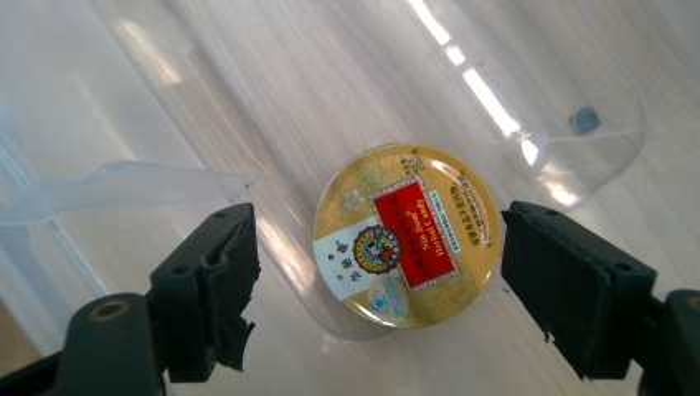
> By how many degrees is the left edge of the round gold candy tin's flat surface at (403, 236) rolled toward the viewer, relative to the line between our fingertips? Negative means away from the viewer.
-4
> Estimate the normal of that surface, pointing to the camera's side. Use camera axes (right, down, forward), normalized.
x=-0.07, y=0.01, z=-1.00
